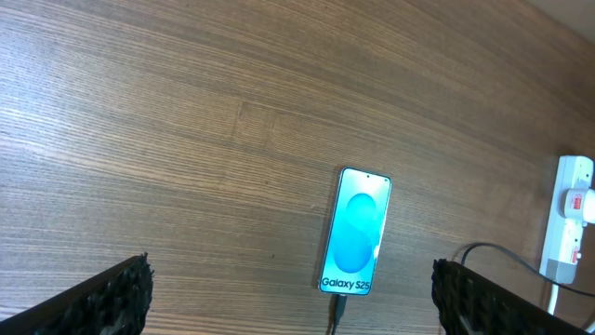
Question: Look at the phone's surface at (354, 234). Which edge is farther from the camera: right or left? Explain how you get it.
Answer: Normal (right, down, forward): [0.31, 0.00, -0.95]
Result: Right.

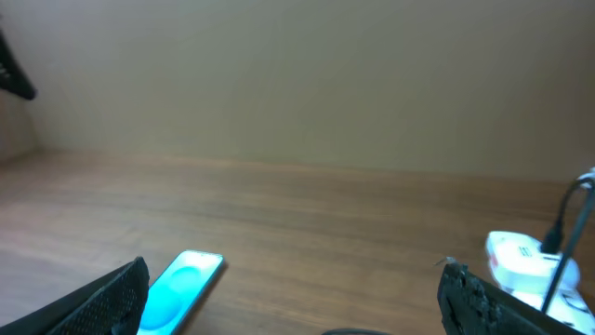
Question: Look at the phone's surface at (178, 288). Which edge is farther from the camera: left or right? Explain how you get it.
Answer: Normal (right, down, forward): [-0.09, -0.90, -0.42]
Result: Left.

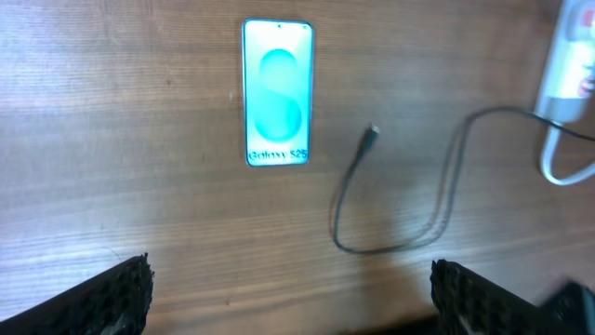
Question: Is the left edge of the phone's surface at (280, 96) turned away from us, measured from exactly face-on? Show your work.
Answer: Normal (right, down, forward): [0.24, 0.30, -0.92]
Result: Nope.

